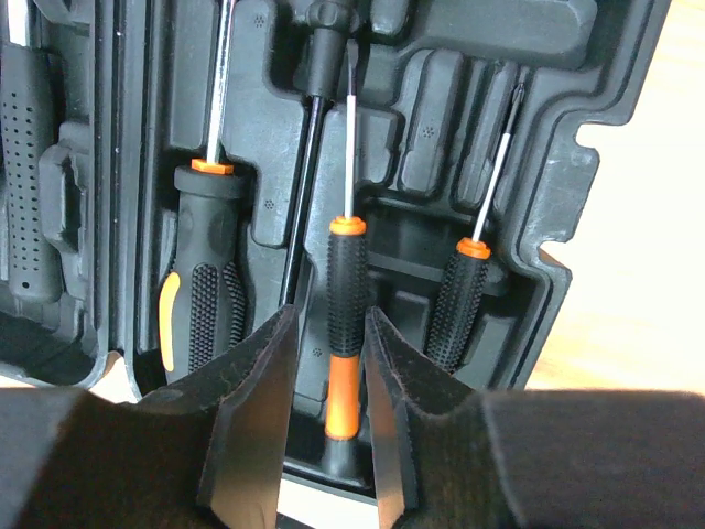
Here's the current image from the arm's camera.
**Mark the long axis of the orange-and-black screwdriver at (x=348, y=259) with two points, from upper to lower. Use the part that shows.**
(x=353, y=41) and (x=342, y=476)

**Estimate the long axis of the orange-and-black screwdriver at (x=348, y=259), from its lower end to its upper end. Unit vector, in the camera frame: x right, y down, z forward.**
(0.03, -0.98, -0.21)

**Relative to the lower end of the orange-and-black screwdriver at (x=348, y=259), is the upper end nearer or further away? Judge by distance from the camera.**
nearer

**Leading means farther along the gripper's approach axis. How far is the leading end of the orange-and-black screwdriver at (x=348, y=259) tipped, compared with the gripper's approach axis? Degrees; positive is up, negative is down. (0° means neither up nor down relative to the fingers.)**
52

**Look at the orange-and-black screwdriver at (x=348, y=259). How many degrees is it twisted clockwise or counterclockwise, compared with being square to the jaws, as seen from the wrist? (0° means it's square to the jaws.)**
clockwise by 2 degrees

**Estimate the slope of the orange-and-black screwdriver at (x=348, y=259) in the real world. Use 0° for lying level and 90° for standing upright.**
3 degrees

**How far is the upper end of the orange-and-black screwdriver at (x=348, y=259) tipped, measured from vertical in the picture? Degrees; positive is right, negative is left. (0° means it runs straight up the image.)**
1

